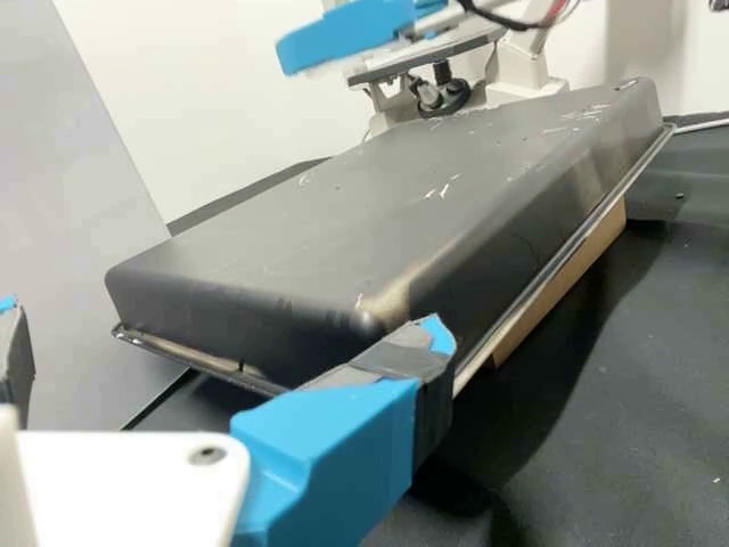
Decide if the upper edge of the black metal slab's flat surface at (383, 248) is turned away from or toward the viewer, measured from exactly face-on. Away
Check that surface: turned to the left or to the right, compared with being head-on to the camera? Left
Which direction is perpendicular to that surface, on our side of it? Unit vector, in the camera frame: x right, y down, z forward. x=-0.29, y=-0.87, z=-0.40
